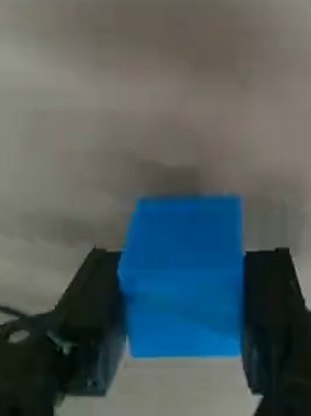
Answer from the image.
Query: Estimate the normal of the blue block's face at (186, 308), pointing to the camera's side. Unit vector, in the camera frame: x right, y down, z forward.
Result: (-0.13, 0.51, -0.85)
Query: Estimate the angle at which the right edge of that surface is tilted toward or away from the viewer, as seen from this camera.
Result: 5° toward
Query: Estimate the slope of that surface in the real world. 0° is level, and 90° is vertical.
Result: 4°
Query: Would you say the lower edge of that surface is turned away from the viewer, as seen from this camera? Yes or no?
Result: Yes
